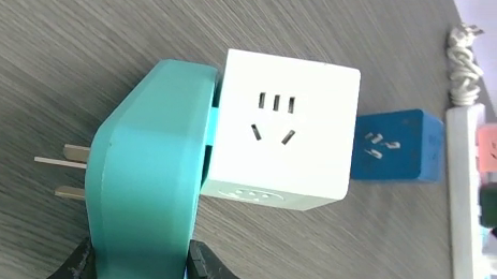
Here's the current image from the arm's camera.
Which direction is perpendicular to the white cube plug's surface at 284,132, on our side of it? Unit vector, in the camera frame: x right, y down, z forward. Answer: [0.21, -0.28, -0.94]
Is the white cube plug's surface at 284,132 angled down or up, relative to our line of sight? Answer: up
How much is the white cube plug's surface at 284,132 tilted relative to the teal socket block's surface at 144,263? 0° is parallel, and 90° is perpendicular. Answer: 52 degrees
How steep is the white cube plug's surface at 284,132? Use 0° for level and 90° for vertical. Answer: 42 degrees
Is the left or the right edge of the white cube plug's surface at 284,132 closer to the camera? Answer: the left edge
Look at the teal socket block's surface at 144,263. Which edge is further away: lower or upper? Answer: the lower edge
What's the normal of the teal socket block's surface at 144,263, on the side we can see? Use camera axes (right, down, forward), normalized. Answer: [0.07, 0.57, -0.82]
